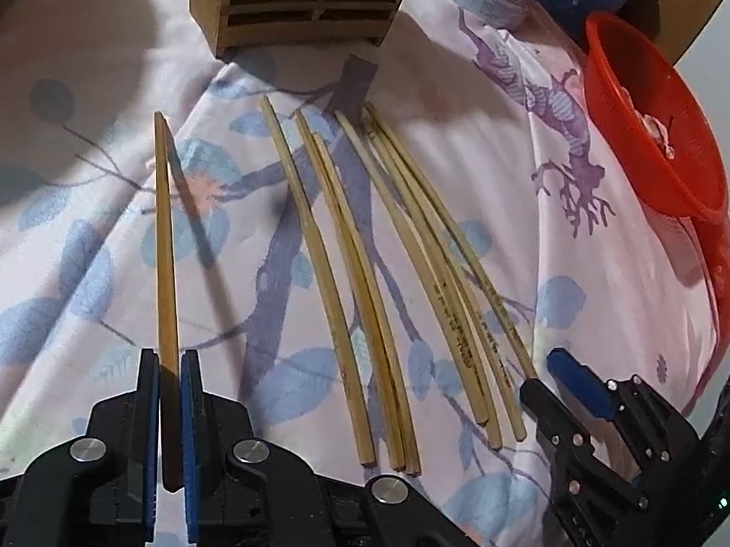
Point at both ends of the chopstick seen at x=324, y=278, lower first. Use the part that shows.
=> x=368, y=465 and x=263, y=95
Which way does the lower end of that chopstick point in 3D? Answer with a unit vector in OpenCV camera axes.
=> x=0.30, y=0.93, z=-0.23
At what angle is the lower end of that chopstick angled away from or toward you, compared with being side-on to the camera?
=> toward by 17°
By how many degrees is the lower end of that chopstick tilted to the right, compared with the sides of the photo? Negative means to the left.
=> 16
